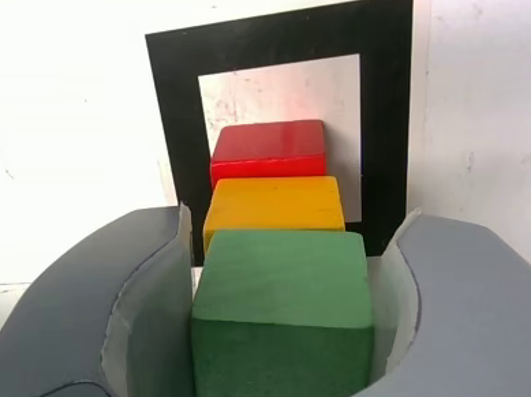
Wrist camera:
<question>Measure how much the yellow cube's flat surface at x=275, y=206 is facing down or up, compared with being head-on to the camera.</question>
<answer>62° up</answer>
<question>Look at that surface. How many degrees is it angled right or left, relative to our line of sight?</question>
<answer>8° left</answer>
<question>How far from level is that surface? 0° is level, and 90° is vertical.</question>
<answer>87°</answer>
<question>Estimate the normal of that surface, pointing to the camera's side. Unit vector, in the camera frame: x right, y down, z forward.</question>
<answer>[-0.07, -0.89, -0.46]</answer>
